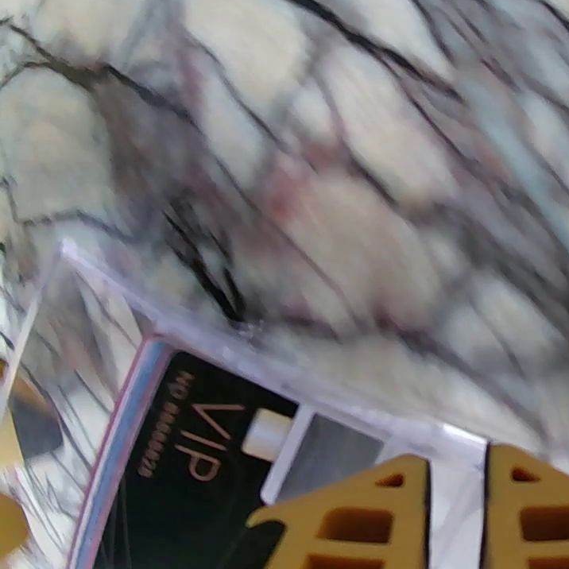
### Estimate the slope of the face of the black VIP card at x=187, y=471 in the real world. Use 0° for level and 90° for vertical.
5 deg.

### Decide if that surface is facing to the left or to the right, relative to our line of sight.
To the left.

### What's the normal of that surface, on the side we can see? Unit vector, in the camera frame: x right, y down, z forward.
x=-0.42, y=-0.01, z=-0.91

